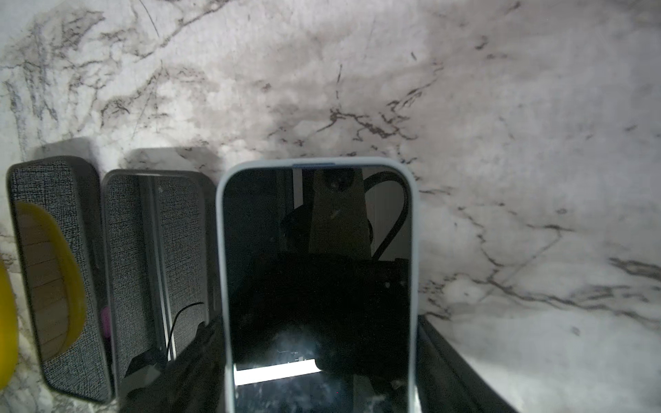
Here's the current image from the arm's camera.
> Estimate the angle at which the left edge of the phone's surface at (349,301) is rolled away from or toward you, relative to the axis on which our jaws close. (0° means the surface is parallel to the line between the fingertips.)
7 degrees away from me
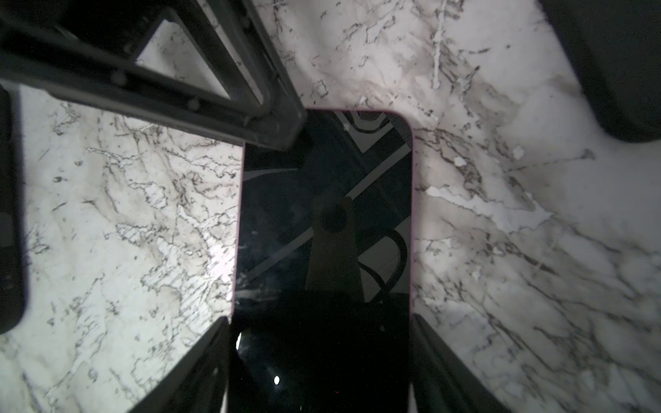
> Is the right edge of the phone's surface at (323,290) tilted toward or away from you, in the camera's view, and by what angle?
4 degrees toward me
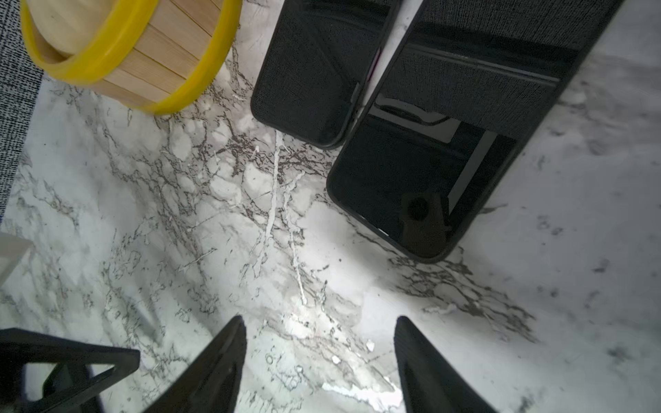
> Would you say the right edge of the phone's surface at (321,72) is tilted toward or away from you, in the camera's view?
toward me
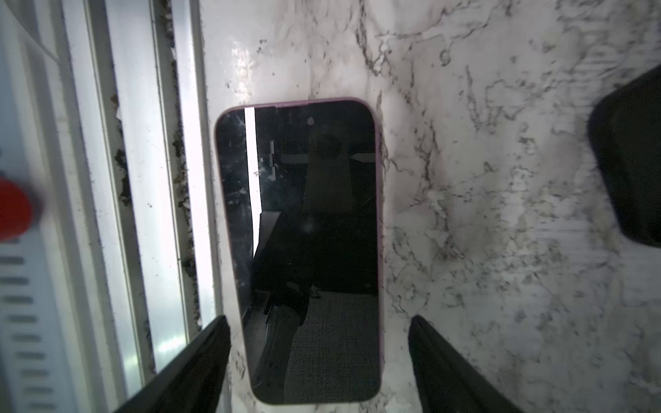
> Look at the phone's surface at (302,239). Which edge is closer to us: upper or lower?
the upper edge
